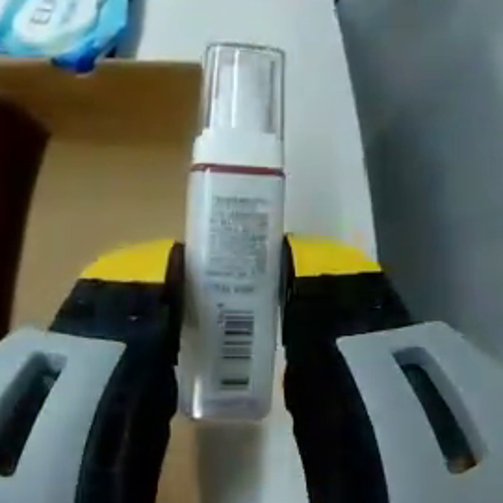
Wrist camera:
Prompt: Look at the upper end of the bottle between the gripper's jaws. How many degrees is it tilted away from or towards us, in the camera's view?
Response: 4° away

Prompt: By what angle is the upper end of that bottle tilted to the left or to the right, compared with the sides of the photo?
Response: 3° right

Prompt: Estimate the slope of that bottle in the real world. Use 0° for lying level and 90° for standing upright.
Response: 13°

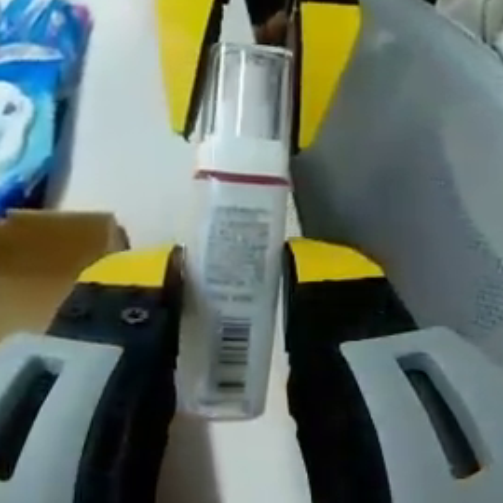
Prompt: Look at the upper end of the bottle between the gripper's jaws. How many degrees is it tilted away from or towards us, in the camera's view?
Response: 6° towards

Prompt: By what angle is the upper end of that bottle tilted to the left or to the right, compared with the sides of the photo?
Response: 5° right

